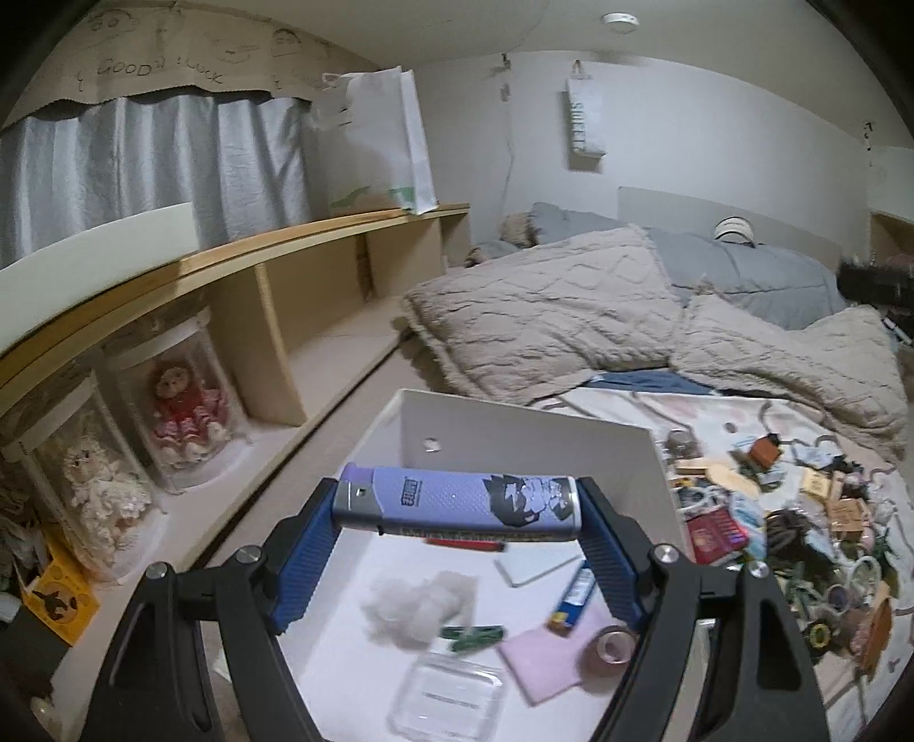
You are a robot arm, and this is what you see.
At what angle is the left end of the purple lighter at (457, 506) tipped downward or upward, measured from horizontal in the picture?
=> up by 3°
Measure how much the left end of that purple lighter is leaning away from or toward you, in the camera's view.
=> away by 1°
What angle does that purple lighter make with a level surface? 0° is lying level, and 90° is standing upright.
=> 1°
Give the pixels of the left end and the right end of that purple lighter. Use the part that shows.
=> (334, 494) and (581, 508)
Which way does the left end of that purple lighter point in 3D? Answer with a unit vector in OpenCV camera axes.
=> [-1.00, -0.05, 0.04]
